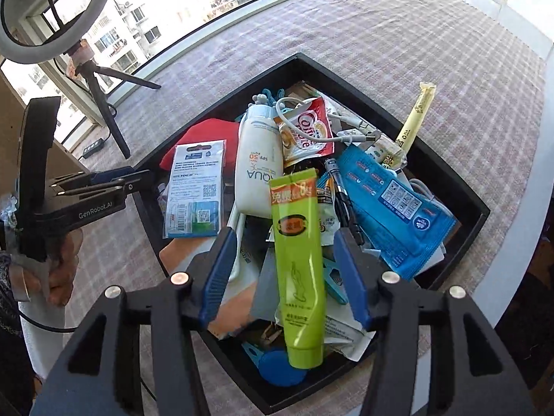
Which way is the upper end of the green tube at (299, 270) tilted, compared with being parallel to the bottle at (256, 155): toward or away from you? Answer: Toward.
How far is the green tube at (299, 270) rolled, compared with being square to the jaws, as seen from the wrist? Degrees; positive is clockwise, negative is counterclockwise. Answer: -7
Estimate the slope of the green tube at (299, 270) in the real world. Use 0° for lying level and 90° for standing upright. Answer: 1 deg.
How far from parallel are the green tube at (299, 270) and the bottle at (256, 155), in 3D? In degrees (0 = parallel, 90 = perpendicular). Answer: 15 deg.
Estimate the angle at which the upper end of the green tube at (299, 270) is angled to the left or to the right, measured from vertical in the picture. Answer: 6 deg left.
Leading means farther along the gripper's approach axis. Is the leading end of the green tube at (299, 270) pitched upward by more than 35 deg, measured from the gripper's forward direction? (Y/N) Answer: Y
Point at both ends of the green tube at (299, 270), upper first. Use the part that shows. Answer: (289, 170) and (308, 368)
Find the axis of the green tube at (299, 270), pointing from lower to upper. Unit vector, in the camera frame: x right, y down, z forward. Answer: x=-0.07, y=-0.95, z=0.30
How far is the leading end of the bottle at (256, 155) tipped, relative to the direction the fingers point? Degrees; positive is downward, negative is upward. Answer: -35
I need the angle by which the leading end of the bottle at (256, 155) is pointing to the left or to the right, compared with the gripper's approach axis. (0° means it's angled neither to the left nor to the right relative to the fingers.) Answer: 2 deg left.
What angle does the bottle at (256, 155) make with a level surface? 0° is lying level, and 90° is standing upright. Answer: 14 deg.
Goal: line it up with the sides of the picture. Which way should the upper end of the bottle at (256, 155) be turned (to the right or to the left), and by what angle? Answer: Turn it 4 deg left.
